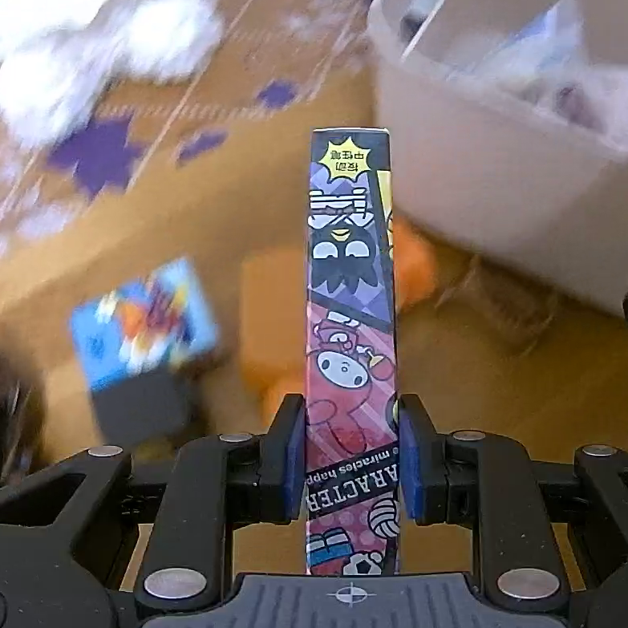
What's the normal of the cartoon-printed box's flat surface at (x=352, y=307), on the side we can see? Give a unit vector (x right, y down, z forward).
[-0.04, -0.25, -0.97]
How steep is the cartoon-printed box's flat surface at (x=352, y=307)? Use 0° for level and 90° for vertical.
11°
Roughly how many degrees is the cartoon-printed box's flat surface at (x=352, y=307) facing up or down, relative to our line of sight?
15° up
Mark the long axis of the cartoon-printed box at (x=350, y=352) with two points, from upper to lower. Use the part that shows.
(x=347, y=128) and (x=354, y=575)
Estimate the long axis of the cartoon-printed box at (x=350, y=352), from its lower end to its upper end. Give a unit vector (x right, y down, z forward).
[0.00, -0.97, 0.23]
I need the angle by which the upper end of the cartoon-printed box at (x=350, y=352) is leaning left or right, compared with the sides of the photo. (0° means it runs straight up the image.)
1° left
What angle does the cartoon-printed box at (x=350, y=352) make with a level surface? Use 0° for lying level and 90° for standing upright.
13°
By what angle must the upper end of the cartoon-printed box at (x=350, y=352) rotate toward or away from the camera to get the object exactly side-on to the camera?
turn it 11° toward the camera
